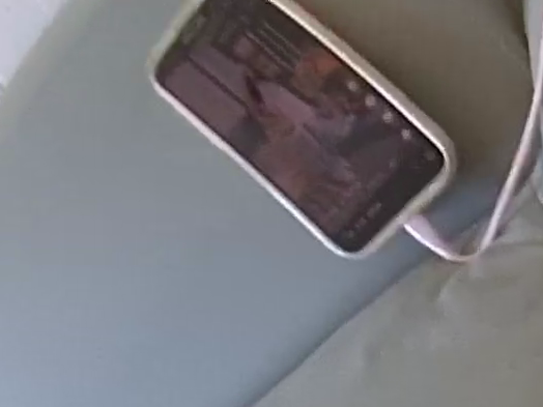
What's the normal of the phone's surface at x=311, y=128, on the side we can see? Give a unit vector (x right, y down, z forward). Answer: (-0.46, 0.18, -0.87)
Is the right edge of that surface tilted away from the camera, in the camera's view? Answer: No.
